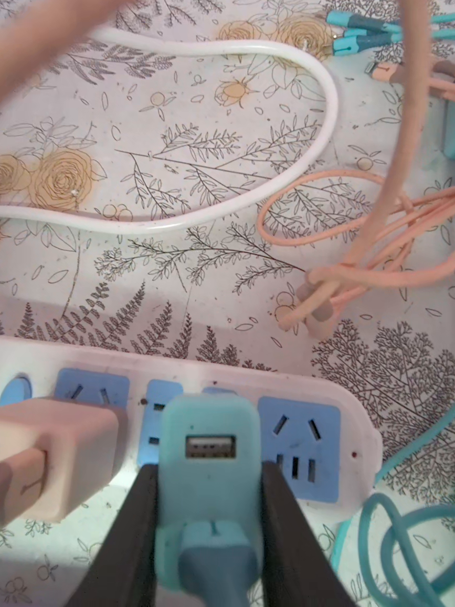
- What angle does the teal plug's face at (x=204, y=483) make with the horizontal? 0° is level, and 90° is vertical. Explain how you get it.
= Normal (right, down, forward): x=0.03, y=-0.21, z=-0.98
Up: x=-0.05, y=-0.20, z=-0.98
Result: 5 deg
